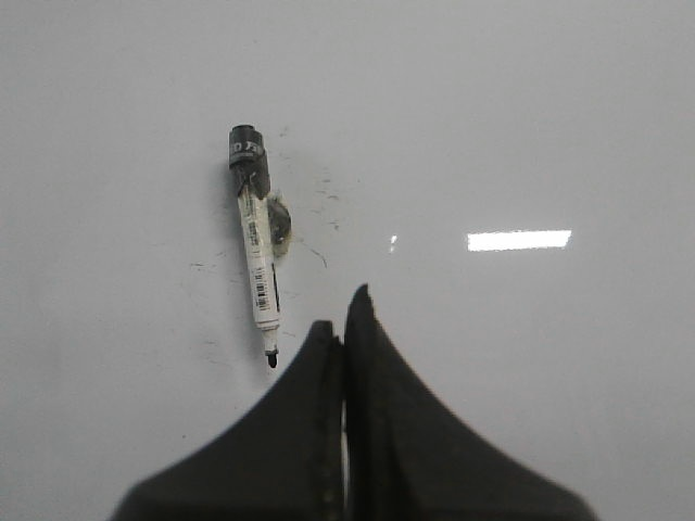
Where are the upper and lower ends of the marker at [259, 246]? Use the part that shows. [245, 125] and [272, 367]
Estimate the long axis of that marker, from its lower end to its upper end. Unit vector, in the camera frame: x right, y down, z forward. x=-0.12, y=-0.99, z=0.02
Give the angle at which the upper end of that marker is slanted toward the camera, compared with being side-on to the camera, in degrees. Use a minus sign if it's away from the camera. -4
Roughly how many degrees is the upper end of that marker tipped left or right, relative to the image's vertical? 6 degrees left
